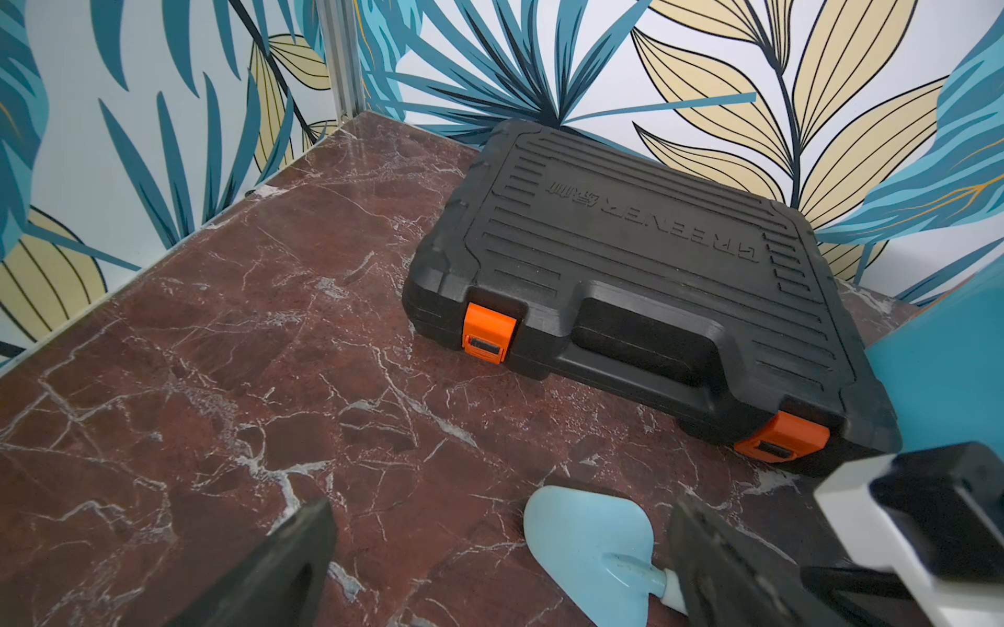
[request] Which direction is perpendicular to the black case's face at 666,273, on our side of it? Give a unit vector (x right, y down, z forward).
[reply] [0.17, -0.61, -0.78]
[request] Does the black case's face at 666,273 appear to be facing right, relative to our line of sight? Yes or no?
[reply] Yes.
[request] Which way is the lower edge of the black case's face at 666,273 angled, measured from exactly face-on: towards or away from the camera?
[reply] Towards the camera.
